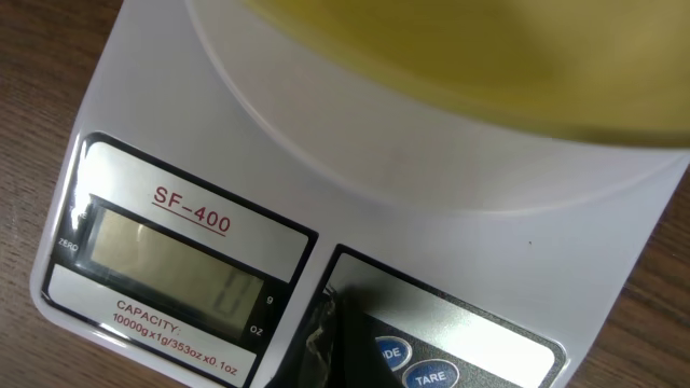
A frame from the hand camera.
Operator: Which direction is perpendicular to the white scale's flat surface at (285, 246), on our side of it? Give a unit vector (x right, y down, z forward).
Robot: x=-0.08, y=0.13, z=-0.99
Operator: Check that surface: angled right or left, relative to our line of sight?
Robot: Left.
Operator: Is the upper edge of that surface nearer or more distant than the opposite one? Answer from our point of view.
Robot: Nearer.
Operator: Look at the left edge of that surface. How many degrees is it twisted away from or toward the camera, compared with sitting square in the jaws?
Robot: Away from the camera by 4°.
